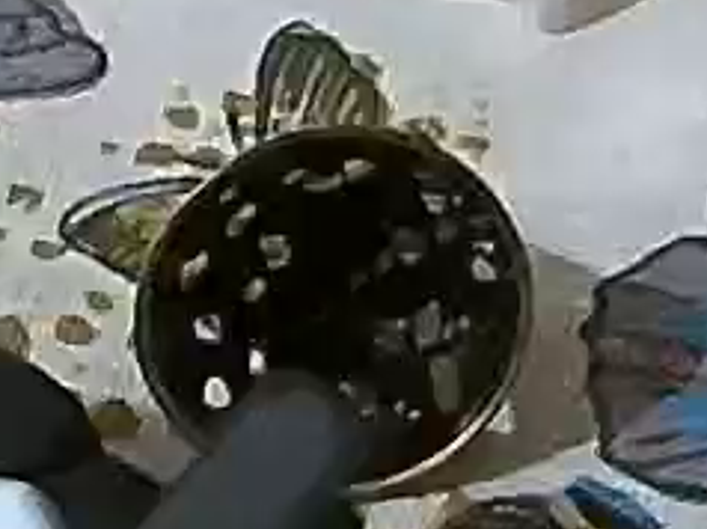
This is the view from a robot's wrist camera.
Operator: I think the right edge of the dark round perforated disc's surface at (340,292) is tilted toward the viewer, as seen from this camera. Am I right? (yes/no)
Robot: no
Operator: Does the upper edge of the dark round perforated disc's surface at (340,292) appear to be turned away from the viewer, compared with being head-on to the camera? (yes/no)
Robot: no
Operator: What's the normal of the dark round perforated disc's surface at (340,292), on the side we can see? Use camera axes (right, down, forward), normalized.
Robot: (0.14, 0.30, -0.94)
